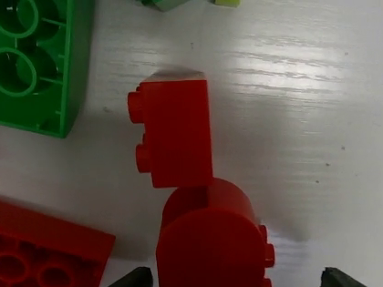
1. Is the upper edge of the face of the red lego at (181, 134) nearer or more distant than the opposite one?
Nearer.
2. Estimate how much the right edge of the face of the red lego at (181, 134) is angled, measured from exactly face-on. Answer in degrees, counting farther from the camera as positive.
-3
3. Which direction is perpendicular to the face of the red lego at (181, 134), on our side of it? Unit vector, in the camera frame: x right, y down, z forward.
x=-0.03, y=0.20, z=-0.98
